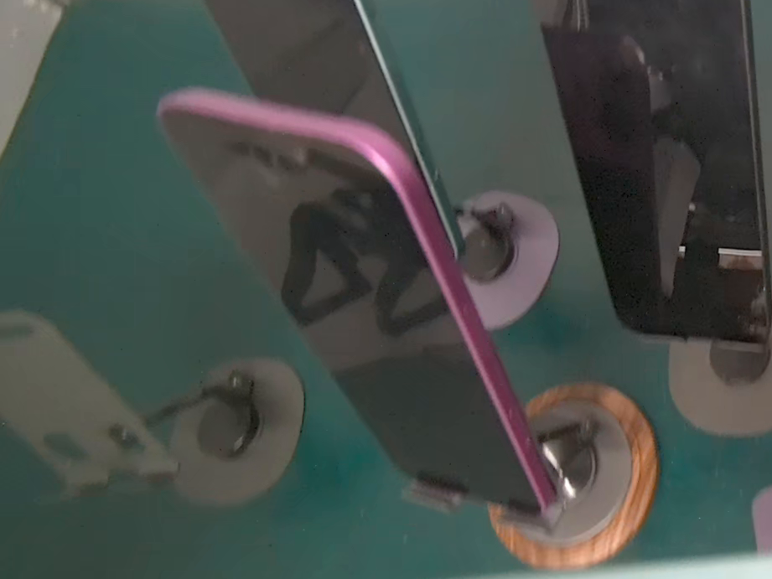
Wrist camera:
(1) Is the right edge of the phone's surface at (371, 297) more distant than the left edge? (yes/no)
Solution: no
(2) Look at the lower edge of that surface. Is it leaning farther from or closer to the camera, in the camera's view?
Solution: farther
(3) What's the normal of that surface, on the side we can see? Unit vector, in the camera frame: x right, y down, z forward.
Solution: (-0.66, 0.55, -0.51)
